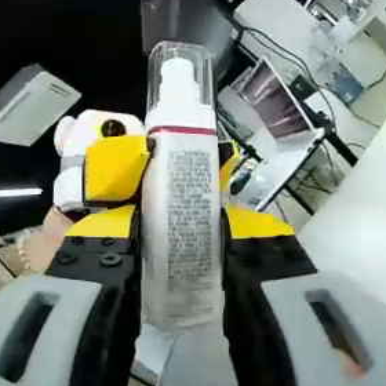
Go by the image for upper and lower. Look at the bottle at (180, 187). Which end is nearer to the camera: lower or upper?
lower
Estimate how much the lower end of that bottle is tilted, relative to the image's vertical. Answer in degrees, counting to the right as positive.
0
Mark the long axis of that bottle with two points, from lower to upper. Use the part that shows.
(179, 330) and (181, 42)
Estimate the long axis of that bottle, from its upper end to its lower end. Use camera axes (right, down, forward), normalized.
(0.01, 0.99, -0.12)
